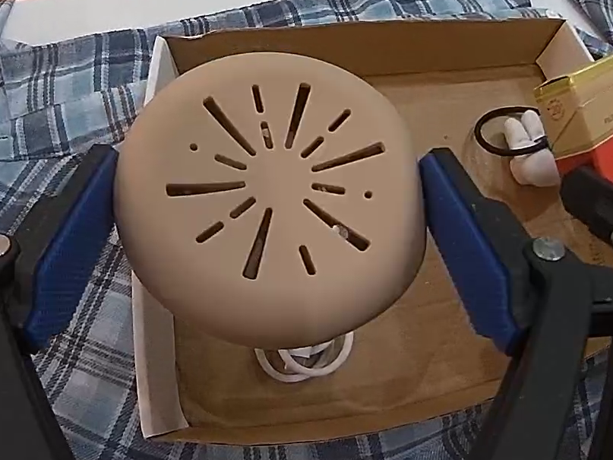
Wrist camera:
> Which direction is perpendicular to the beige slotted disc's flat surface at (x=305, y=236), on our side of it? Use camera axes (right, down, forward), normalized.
[0.12, -0.33, -0.93]
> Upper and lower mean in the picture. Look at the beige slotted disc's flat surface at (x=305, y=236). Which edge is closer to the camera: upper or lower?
lower
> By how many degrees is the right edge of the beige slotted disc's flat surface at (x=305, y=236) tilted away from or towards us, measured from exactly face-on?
7 deg away
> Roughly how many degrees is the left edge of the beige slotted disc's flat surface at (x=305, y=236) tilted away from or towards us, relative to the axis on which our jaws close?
2 deg towards
